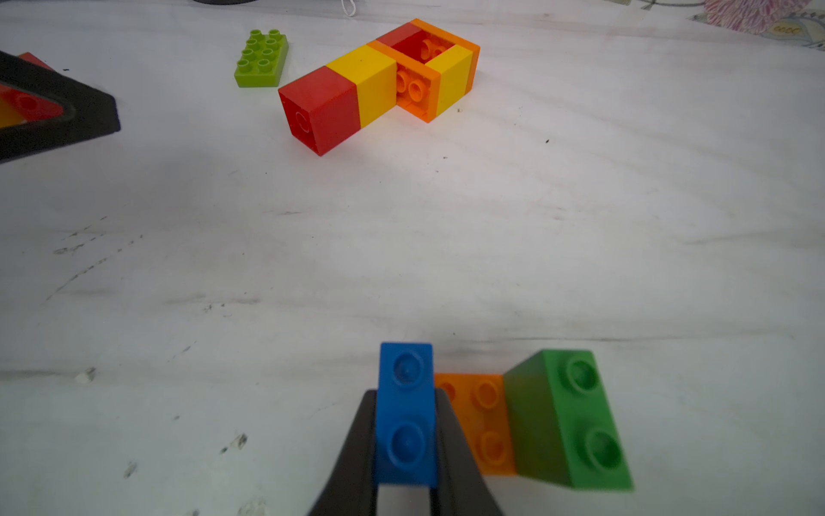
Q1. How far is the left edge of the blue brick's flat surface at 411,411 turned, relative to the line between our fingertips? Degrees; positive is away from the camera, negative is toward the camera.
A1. 0

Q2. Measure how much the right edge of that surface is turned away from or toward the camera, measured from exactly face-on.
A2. 2 deg away from the camera

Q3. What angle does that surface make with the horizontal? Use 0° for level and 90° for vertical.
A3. 8 deg

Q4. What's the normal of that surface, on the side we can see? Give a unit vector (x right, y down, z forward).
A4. [0.03, -0.39, -0.92]

